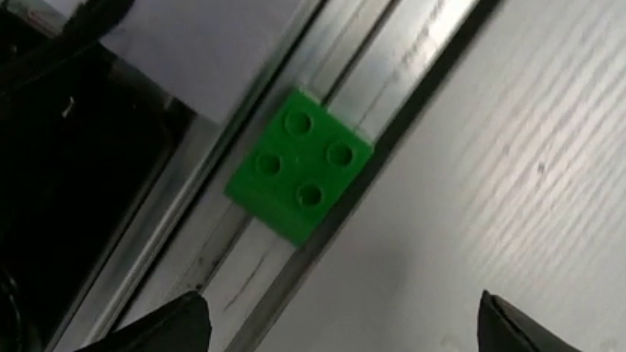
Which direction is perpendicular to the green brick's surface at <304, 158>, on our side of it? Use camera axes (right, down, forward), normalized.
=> [-0.14, 0.17, -0.97]
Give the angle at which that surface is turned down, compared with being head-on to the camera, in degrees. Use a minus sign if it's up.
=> 8
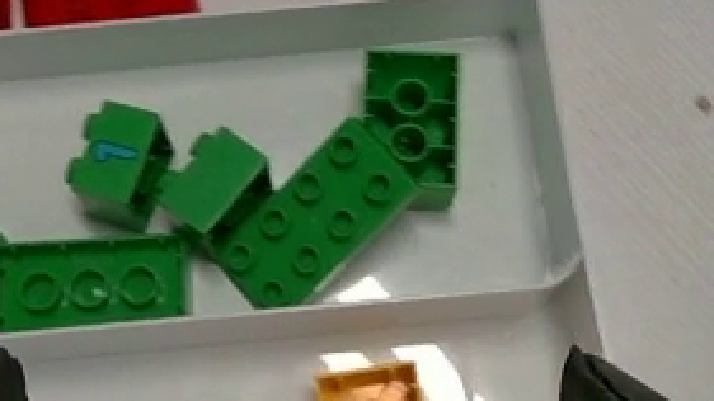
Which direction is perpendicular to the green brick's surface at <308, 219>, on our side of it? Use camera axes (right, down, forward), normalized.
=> [-0.24, -0.04, -0.97]
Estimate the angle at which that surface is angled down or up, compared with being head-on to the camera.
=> up by 1 degree
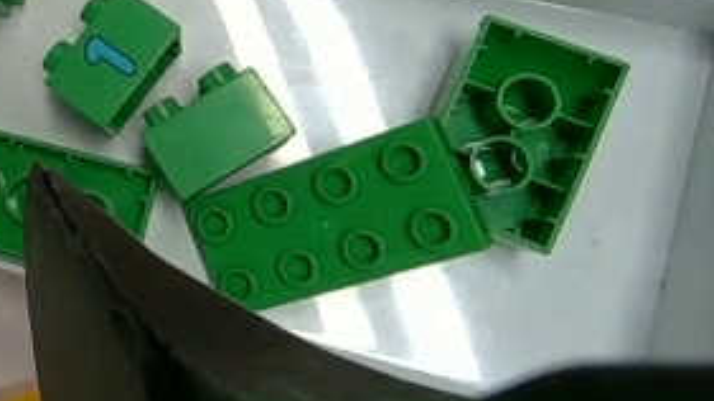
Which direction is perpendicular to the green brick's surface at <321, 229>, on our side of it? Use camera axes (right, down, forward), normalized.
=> [-0.23, 0.10, -0.97]
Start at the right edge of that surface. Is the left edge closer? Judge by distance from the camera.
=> no
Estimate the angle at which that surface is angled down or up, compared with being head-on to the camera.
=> down by 7 degrees
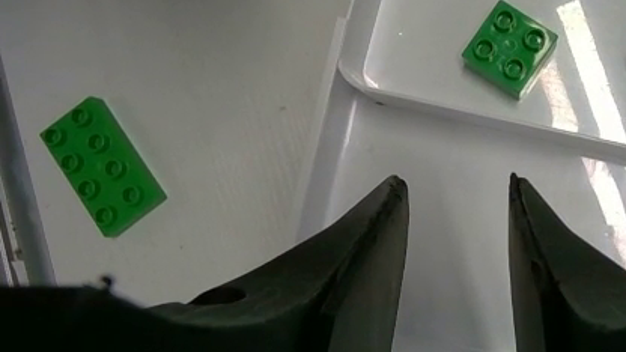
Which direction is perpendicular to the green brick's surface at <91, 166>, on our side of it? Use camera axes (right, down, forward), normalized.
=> [-0.28, -0.09, -0.96]
